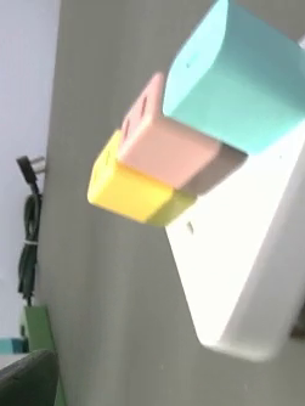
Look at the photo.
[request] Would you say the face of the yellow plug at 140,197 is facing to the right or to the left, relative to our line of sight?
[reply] to the left
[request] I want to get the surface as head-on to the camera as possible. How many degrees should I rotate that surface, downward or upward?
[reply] turn it 57 degrees upward
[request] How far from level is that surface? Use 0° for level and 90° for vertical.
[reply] 74 degrees
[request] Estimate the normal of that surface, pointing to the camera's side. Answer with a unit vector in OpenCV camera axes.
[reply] (-0.21, 0.82, -0.53)
